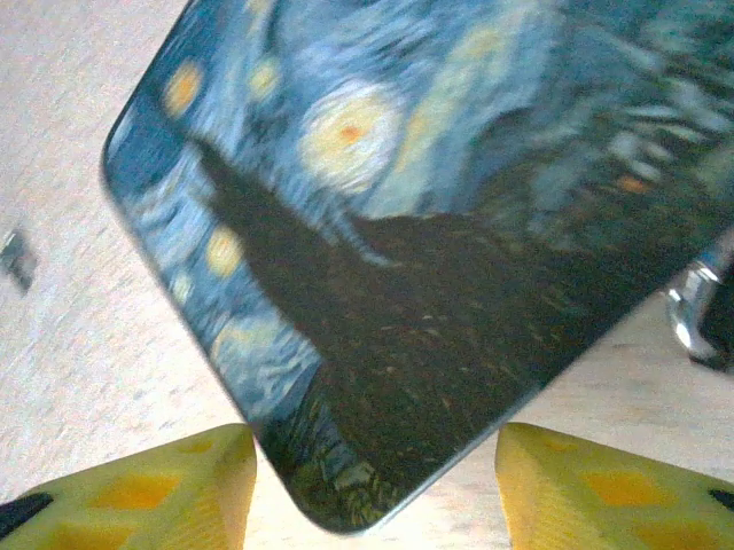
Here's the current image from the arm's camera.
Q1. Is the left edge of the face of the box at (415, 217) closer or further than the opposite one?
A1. Further

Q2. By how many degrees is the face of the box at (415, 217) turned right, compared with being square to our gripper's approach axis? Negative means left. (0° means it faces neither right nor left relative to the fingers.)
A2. -28

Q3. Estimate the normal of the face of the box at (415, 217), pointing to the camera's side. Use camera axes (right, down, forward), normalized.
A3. x=-0.44, y=-0.06, z=-0.90

